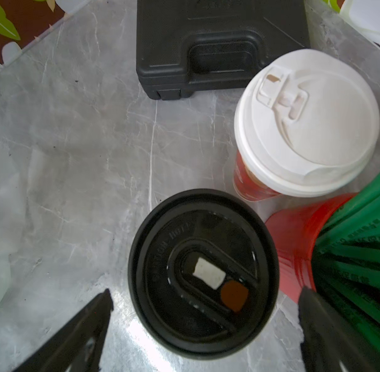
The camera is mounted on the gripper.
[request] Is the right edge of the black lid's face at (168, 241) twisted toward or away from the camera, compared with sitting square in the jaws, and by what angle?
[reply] Toward the camera by 1°.
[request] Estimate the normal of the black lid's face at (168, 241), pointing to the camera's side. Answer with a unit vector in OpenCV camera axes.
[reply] (-0.07, -0.17, -0.98)
